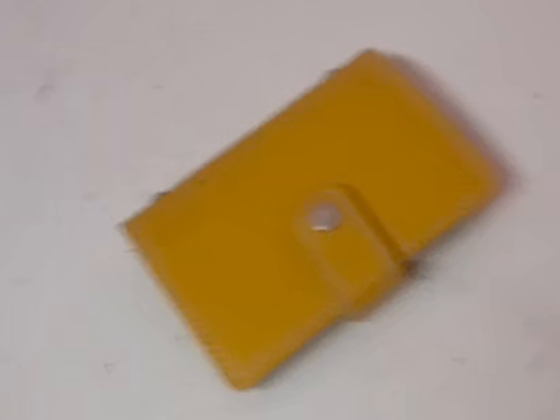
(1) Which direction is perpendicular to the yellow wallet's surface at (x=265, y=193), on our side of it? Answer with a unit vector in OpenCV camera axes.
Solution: [-0.24, -0.57, -0.79]
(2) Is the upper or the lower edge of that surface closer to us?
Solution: lower
